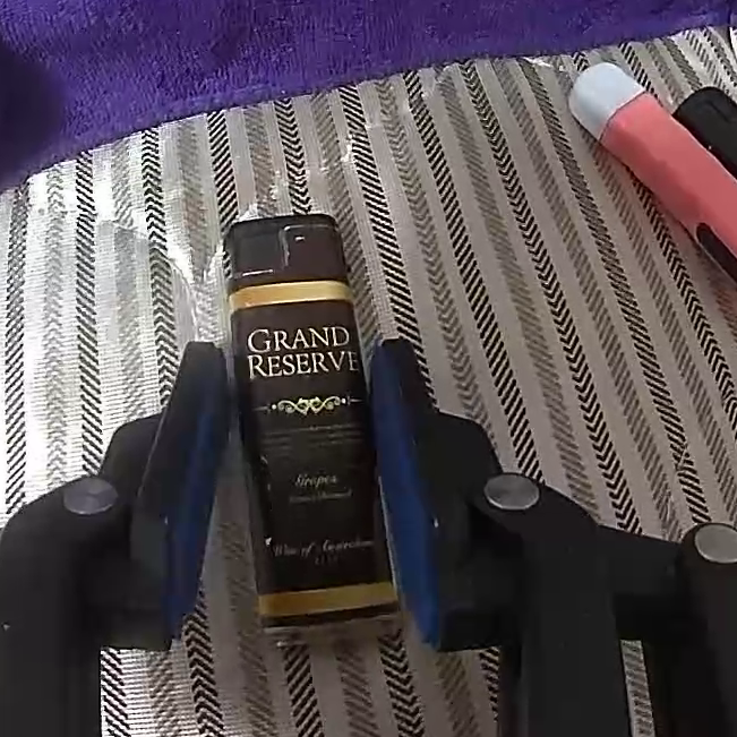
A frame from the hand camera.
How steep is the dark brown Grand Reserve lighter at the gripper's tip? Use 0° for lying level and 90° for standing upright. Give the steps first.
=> Ends: upper column 282, row 216; lower column 333, row 625
Axis, lower to upper (right, down, forward): (-0.15, -0.95, 0.25)
Up: (0.06, -0.30, -0.95)
Result: 2 deg
